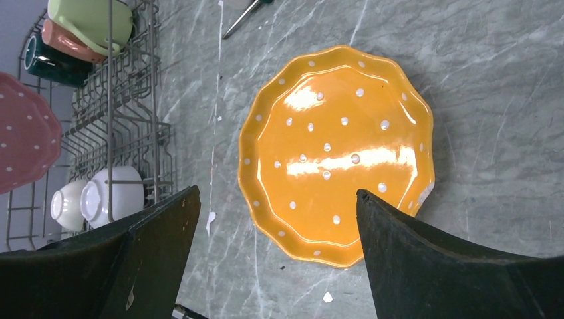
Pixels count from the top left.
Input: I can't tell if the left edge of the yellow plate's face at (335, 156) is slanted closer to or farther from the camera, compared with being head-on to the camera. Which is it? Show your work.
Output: Normal (right, down, forward): (-0.58, -0.05, -0.81)
Result: farther
